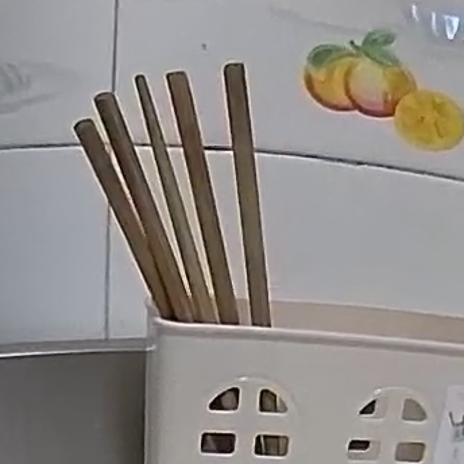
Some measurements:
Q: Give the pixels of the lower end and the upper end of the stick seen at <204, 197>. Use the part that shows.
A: <230, 325> and <176, 71>
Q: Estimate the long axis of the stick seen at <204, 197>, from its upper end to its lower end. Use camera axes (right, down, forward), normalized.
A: x=0.17, y=0.95, z=0.27
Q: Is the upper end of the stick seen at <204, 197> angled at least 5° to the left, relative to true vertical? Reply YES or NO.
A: YES
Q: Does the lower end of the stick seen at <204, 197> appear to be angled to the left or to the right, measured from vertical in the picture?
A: Right.
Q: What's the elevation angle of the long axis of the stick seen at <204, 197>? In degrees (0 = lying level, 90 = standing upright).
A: 72°.
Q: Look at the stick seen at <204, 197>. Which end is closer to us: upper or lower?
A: Upper.
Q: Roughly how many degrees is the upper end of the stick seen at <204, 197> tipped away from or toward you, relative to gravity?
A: 12° toward.
